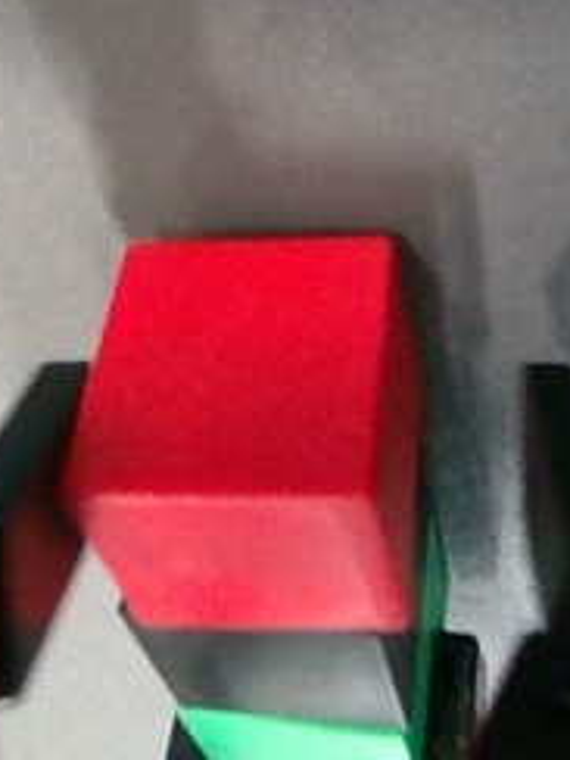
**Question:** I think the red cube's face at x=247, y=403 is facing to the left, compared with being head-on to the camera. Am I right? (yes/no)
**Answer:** yes

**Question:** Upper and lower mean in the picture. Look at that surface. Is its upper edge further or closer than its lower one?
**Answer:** further

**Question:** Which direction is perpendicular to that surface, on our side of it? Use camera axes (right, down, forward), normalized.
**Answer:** (-0.20, -0.46, -0.86)

